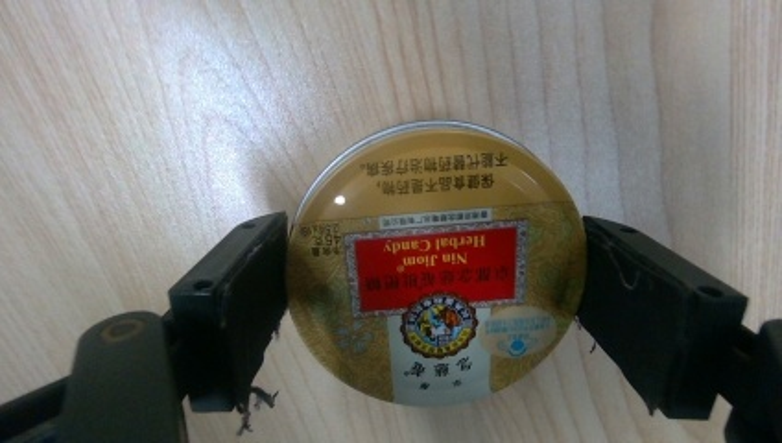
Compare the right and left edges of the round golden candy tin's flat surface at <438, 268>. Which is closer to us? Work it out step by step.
Normal (right, down, forward): [0.08, 0.29, -0.95]
Result: The left edge.
